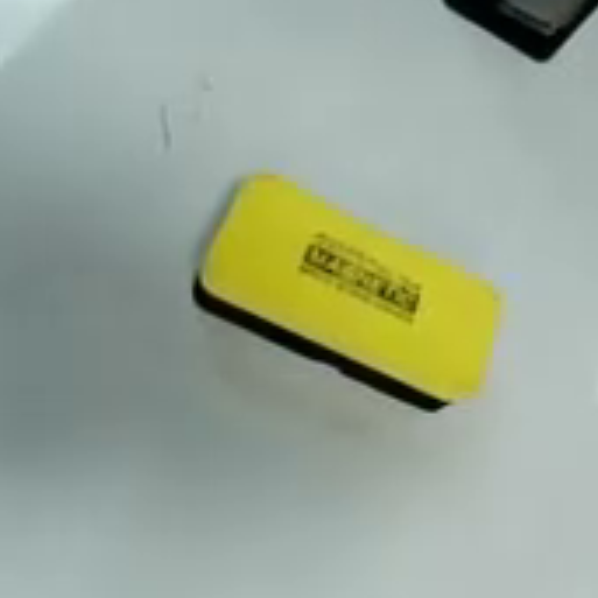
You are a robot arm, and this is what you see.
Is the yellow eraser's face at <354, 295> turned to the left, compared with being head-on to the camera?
No.

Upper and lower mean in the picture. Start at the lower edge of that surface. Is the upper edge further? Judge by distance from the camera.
Yes.

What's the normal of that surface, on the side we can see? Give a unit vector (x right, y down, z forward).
(0.25, -0.38, -0.89)

